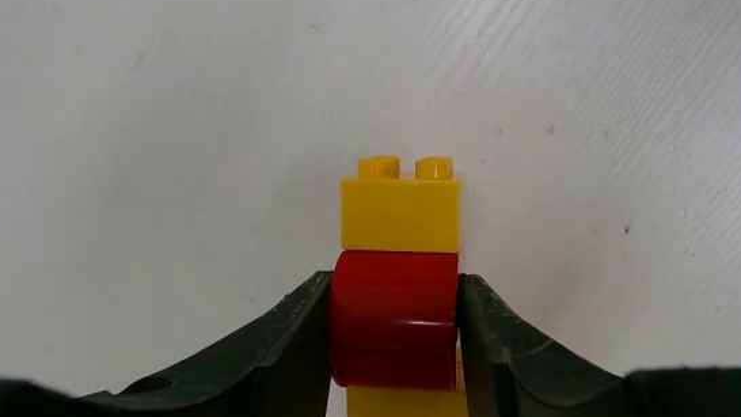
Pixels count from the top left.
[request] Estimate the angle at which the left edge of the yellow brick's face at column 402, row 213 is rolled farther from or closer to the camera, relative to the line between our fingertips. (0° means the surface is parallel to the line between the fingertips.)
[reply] farther by 3°
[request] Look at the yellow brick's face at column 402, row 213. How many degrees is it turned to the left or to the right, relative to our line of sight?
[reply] left by 5°
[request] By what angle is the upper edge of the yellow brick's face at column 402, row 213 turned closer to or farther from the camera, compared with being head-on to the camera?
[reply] closer by 6°
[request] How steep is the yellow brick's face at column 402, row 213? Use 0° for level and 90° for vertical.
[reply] 7°
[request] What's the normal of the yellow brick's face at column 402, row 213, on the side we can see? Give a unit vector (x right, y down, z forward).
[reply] [-0.14, 0.10, -0.98]
